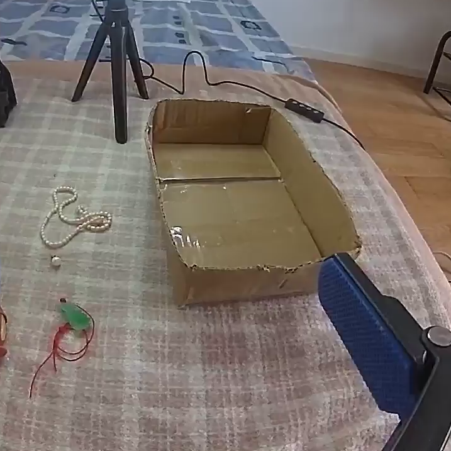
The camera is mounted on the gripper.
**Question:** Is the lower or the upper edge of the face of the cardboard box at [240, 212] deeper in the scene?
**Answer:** Upper

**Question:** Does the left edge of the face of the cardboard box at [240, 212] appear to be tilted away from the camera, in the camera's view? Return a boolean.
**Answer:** False

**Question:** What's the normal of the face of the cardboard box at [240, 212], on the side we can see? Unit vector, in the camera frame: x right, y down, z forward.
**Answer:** x=0.18, y=-0.70, z=-0.69

